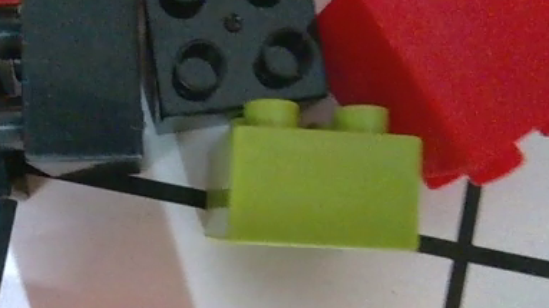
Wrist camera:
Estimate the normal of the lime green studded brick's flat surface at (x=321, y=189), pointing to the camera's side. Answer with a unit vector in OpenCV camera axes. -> x=0.24, y=-0.10, z=-0.96
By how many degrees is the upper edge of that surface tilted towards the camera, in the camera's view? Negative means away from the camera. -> -2
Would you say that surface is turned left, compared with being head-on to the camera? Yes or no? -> no
